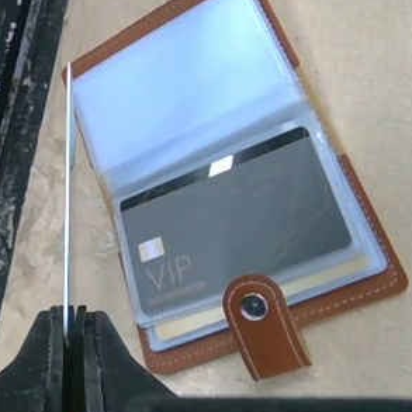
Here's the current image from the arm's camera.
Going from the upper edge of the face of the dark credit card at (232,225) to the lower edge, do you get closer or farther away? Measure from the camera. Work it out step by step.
Normal (right, down, forward): x=-0.33, y=-0.33, z=-0.88
Result: Closer
